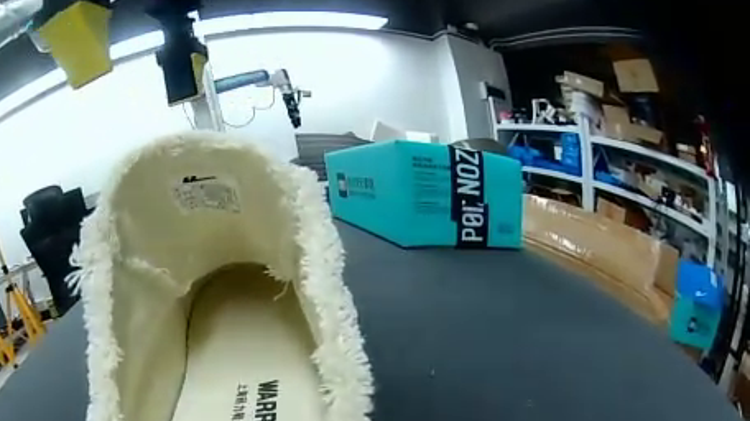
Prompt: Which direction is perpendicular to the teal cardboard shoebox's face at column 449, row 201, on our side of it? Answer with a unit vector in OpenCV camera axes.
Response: (0.39, 0.12, -0.91)

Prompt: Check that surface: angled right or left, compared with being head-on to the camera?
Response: Right

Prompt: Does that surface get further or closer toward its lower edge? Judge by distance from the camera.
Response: Further

